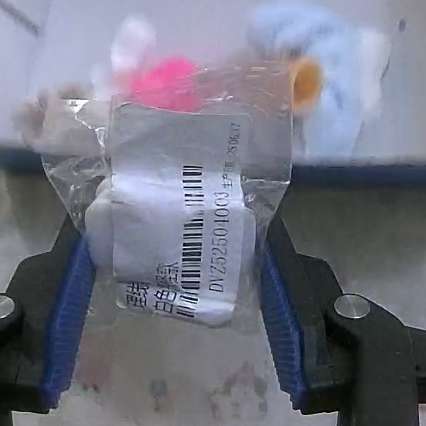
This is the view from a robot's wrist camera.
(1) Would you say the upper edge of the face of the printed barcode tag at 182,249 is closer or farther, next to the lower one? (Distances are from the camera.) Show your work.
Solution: Normal (right, down, forward): (-0.01, 0.40, -0.92)
Result: Closer
